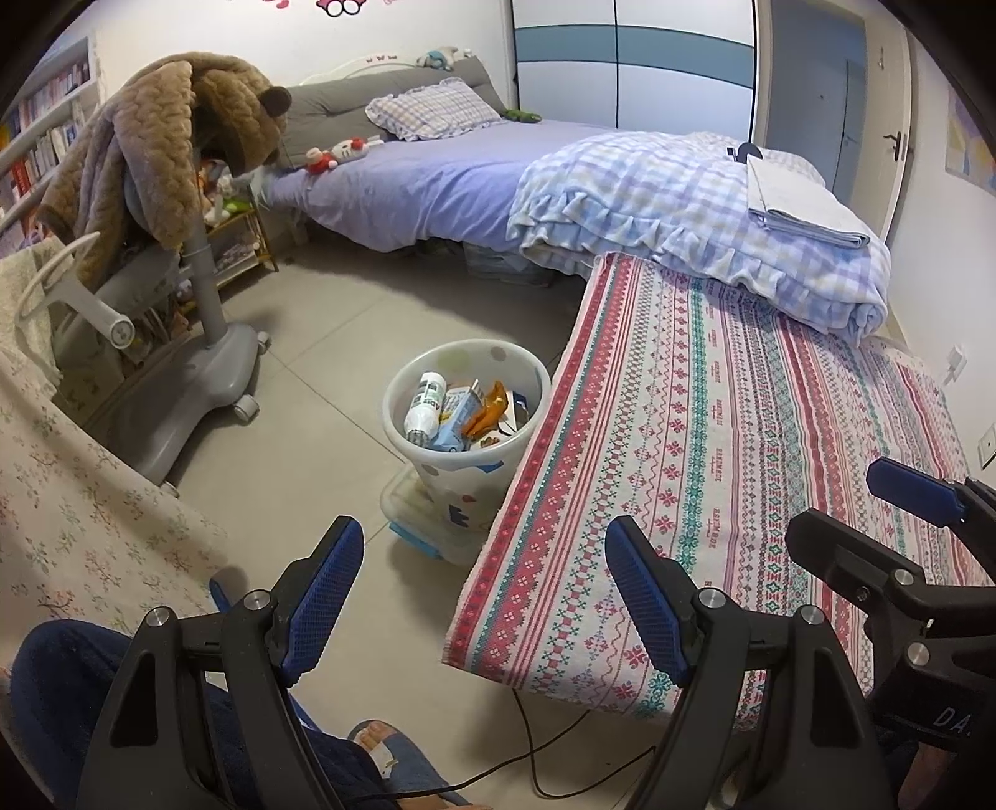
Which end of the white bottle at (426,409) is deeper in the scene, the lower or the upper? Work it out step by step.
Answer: Ends: lower (415,445); upper (437,373)
Axis, upper to lower (right, down, forward): (-0.06, 0.62, -0.79)
Result: The upper end.
